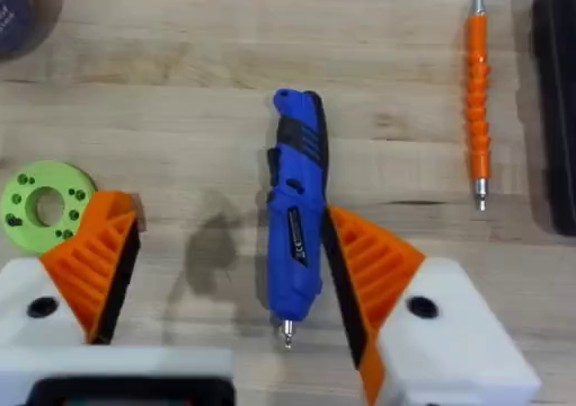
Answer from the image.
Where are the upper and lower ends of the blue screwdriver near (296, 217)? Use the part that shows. (305, 89) and (287, 348)
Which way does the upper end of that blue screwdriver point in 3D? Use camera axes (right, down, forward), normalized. (0.07, -0.99, 0.14)
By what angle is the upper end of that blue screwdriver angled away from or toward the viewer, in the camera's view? 7 deg away
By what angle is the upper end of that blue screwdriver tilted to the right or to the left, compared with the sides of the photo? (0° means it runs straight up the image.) 4 deg right
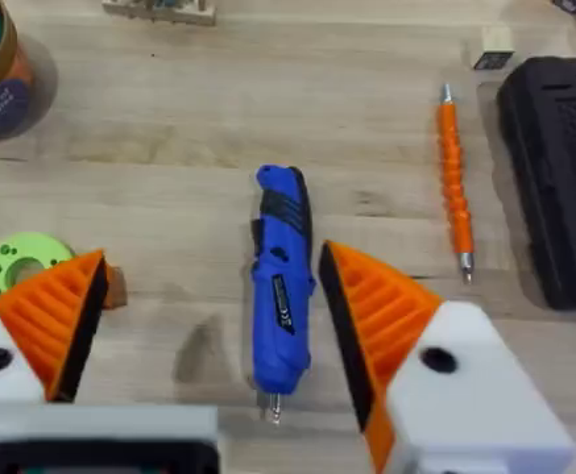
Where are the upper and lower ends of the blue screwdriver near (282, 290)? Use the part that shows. (283, 165) and (280, 423)
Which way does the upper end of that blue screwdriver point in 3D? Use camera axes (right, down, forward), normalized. (0.01, -0.94, 0.35)
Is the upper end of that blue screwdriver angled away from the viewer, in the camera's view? yes
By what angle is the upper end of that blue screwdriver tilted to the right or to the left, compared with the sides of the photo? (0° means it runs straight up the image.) 1 deg right
